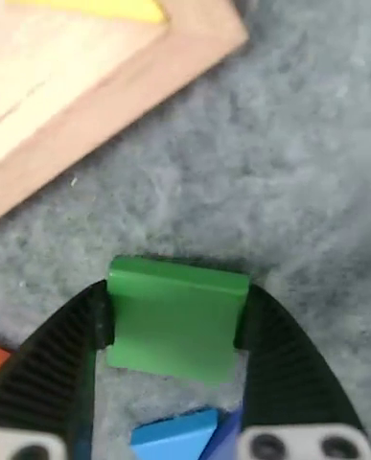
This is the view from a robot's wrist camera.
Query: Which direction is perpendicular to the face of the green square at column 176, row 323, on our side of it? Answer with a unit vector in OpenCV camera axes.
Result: x=-0.15, y=0.48, z=-0.87
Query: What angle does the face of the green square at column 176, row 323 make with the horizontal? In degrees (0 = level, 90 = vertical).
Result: 5°
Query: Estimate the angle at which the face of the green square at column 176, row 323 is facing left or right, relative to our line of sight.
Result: Left by 12°
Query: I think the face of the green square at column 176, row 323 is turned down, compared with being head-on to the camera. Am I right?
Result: Yep
